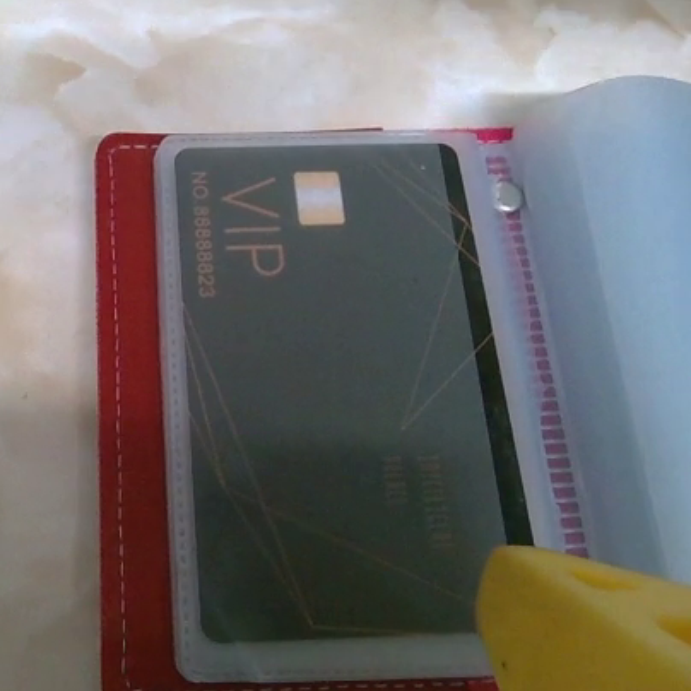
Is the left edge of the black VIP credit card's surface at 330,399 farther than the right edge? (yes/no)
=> no
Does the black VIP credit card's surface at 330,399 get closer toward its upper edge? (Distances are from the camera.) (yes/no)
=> no
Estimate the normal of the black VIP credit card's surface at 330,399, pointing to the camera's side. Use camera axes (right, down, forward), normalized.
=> (0.25, -0.27, -0.93)
